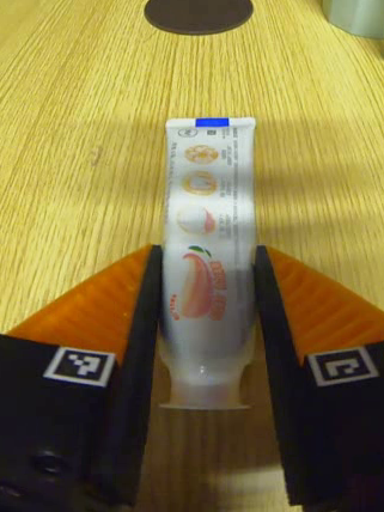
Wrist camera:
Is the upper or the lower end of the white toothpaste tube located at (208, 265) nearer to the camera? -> Lower
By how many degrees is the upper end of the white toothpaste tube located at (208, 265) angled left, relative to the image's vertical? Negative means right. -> -1
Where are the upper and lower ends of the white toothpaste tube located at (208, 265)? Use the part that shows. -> (211, 117) and (204, 408)
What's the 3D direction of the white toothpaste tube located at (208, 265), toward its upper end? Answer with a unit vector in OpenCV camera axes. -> (0.04, -0.98, 0.21)
